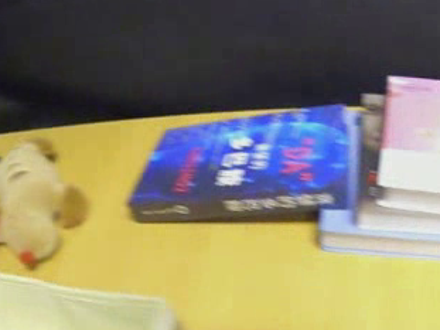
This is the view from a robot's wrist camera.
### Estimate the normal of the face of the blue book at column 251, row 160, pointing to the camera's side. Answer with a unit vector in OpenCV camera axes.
x=-0.30, y=-0.77, z=-0.56

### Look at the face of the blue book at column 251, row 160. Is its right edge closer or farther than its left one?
closer

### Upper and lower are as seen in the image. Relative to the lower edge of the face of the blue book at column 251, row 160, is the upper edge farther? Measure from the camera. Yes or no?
yes

